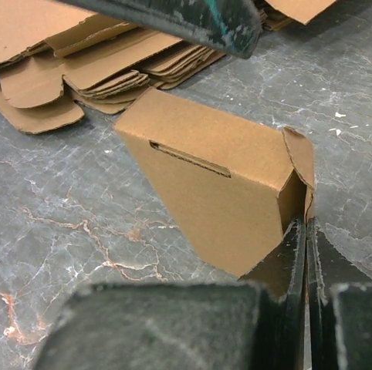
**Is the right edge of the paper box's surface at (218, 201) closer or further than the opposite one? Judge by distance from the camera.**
Closer

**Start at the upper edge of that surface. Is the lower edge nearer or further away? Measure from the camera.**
Further away

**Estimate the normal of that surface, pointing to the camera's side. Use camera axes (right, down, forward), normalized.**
[-0.58, 0.72, -0.37]

